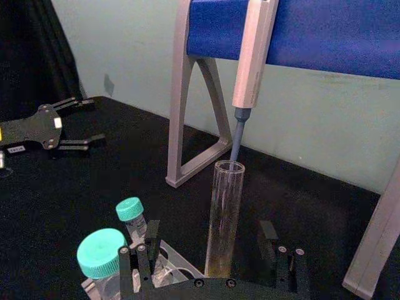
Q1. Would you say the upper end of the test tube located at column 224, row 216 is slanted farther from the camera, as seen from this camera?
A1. No.

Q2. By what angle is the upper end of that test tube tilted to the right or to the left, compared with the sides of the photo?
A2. Right by 7 degrees.

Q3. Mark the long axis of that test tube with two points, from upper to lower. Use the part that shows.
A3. column 231, row 160 and column 216, row 278

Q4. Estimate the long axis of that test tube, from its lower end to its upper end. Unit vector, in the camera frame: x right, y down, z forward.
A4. [0.07, -0.93, -0.36]

